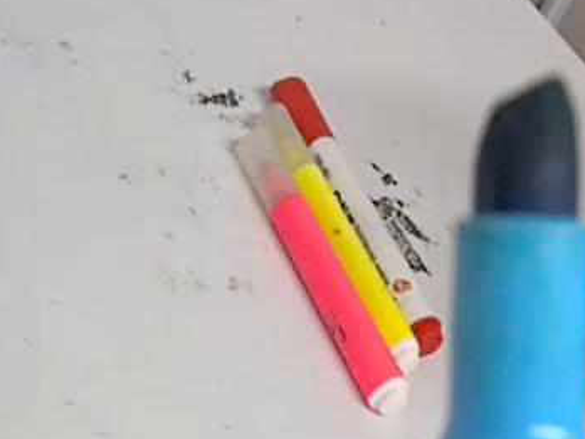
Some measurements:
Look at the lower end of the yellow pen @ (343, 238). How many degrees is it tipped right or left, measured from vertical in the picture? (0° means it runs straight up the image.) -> 29 degrees right.
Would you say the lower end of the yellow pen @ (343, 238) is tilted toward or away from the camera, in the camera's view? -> Toward.
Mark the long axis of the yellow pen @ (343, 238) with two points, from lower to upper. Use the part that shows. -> (413, 363) and (268, 105)
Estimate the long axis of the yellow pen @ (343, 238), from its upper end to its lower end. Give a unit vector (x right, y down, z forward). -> [0.38, 0.65, -0.66]
